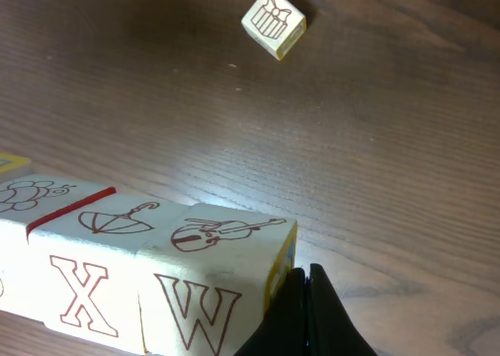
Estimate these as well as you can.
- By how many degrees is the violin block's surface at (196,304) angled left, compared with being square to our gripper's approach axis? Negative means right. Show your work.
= Normal (right, down, forward): x=-0.33, y=0.30, z=-0.90
Fingers: x=0.14, y=-0.42, z=0.90
Result: 11
